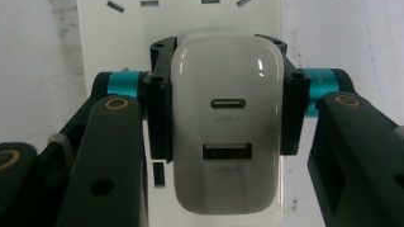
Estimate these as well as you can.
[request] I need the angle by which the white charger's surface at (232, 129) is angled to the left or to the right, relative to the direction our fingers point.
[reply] 1 deg left.
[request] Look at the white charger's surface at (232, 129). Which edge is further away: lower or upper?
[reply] Lower.
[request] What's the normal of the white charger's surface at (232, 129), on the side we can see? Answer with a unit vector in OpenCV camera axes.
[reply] [0.01, 0.31, -0.95]
